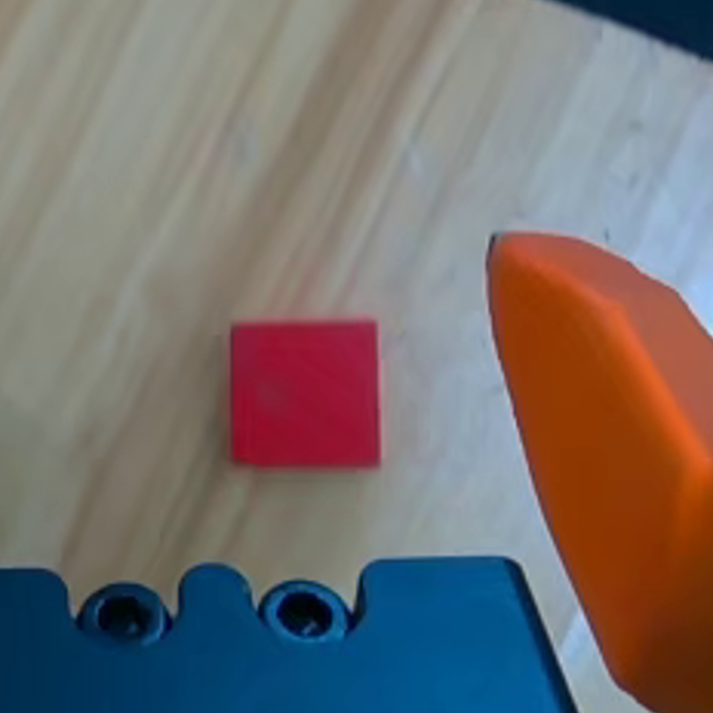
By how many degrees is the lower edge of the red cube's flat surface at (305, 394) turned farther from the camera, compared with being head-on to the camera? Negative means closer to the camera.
-3
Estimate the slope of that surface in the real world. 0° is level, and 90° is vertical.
2 degrees.
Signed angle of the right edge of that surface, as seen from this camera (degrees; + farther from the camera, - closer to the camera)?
-4
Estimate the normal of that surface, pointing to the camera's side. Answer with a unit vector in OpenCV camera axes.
[-0.03, -0.08, -1.00]
